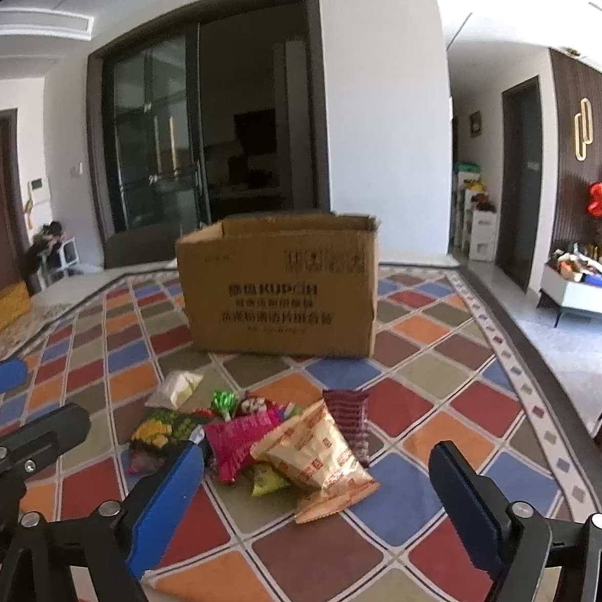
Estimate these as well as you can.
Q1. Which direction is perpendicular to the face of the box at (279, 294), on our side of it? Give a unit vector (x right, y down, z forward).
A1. [-0.20, 0.40, -0.89]

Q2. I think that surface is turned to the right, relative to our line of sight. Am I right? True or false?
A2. false

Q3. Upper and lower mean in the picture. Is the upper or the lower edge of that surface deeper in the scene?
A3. the lower edge

